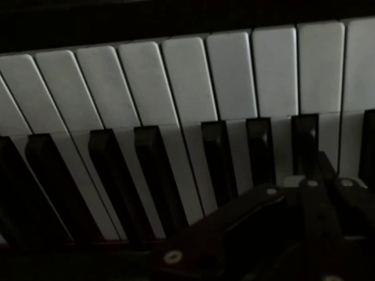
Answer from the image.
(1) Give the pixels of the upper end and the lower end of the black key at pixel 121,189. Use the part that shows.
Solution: 96,129 and 145,248
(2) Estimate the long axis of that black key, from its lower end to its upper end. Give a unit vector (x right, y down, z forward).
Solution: [-0.21, -0.87, -0.46]
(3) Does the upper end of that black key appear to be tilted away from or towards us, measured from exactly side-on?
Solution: towards us
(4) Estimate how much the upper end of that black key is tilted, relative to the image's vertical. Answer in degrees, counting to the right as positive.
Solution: -22
